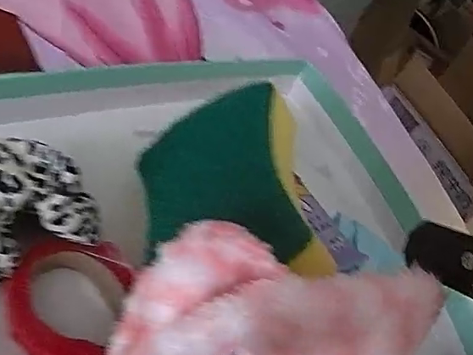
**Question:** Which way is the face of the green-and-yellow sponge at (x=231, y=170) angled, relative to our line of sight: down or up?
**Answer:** Up

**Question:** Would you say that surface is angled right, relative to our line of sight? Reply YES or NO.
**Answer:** NO

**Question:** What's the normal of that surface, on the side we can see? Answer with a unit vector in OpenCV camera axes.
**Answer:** x=-0.24, y=-0.50, z=-0.83

